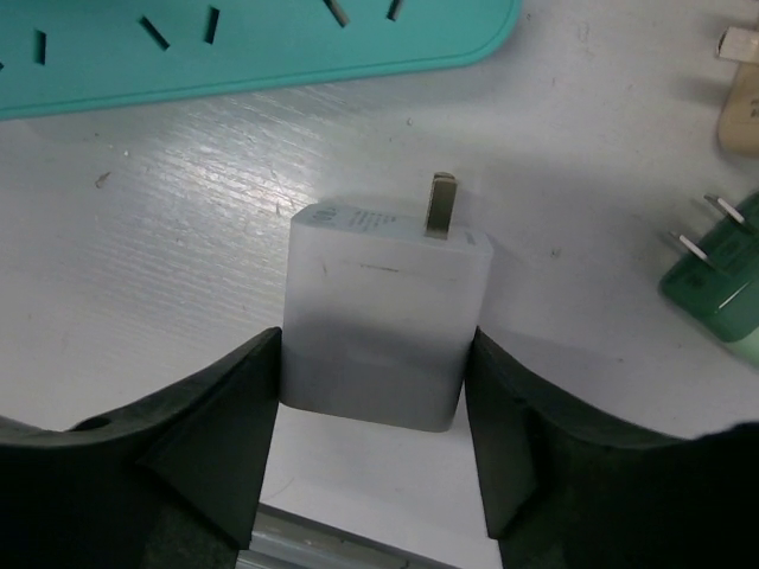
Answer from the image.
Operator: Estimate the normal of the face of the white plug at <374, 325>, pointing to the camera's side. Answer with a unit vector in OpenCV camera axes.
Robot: (-0.08, 0.29, -0.95)
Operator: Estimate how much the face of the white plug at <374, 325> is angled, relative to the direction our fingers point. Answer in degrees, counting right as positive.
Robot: -4
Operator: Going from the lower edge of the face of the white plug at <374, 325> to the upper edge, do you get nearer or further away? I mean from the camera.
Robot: nearer
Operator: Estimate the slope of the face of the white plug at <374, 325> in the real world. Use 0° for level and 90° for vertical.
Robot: 3 degrees
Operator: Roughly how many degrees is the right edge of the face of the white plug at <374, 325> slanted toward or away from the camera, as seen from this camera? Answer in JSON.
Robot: {"direction": "toward", "degrees": 6}
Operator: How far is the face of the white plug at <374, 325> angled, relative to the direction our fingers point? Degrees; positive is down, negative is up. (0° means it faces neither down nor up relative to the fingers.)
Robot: -34
